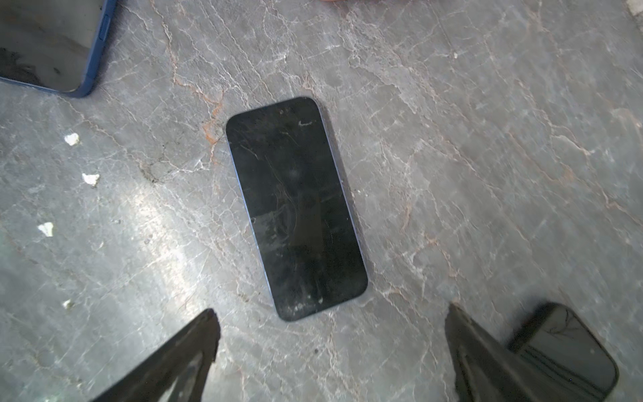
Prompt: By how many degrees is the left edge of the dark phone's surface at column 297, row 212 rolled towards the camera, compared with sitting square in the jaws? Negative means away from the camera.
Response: 5

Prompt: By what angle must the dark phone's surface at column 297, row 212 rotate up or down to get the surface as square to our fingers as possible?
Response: Turn it down by 30 degrees

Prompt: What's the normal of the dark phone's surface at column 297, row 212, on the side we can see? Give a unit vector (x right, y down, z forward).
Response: x=0.07, y=-0.03, z=-1.00

